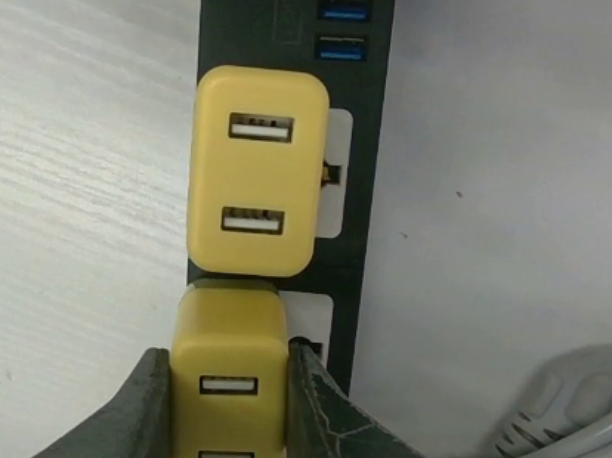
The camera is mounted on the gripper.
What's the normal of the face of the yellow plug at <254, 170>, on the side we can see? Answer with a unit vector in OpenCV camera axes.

(0.11, 0.15, -0.98)

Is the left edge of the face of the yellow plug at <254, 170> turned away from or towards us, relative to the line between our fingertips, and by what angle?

0 degrees

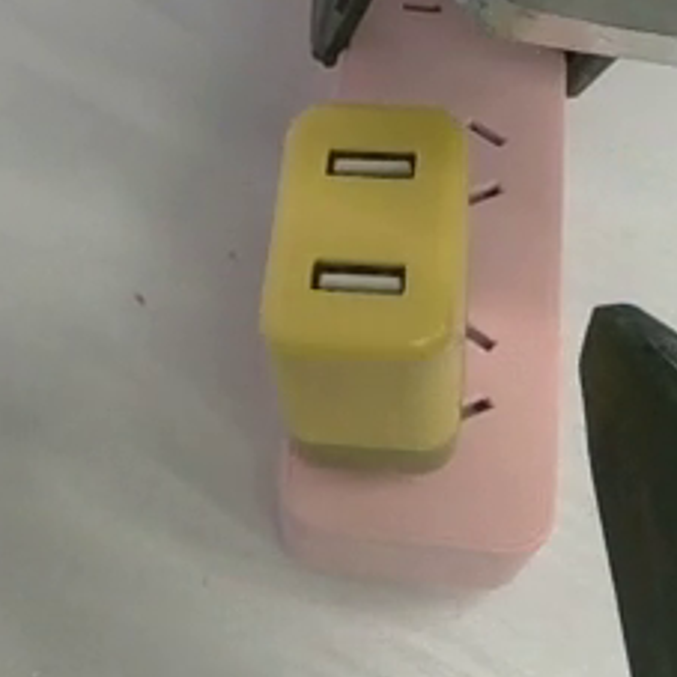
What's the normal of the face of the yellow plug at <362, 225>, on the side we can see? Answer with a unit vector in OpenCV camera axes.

(0.07, -0.42, -0.90)

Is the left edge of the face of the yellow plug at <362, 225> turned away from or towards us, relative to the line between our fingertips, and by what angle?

towards by 3 degrees

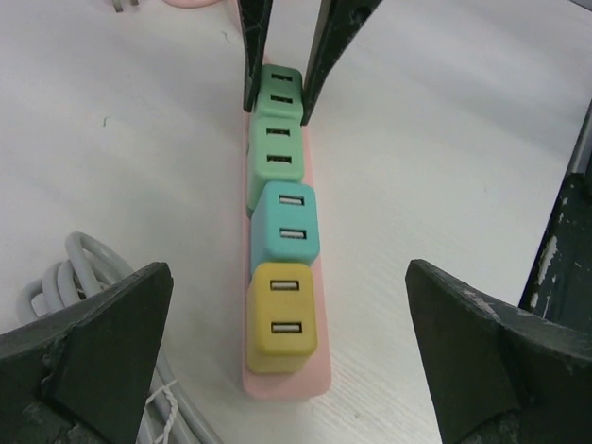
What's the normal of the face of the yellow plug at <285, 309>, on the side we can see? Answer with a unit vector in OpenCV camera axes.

(0.18, -0.46, -0.87)

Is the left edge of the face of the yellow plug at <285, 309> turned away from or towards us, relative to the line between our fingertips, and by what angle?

towards by 10 degrees

